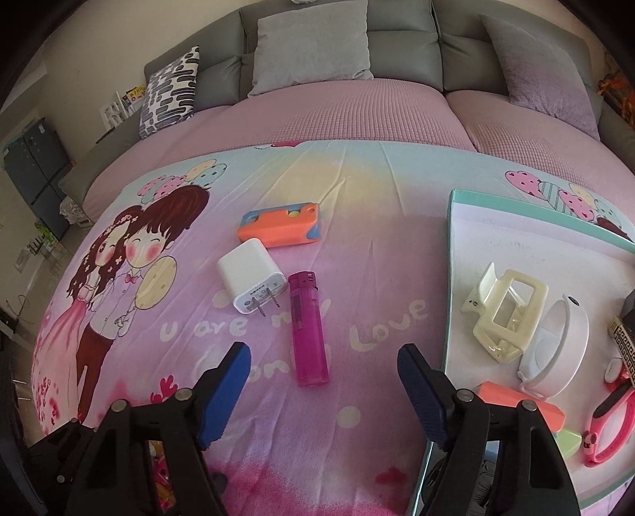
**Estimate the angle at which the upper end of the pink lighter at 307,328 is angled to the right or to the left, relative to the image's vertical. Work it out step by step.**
Ends: upper 300,271; lower 314,385
Result: left by 7°

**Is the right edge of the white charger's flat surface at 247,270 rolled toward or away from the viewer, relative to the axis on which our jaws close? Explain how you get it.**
Normal (right, down, forward): x=-0.16, y=-0.56, z=-0.81
Line between the fingertips: x=1.00, y=0.00, z=-0.02
Result: toward

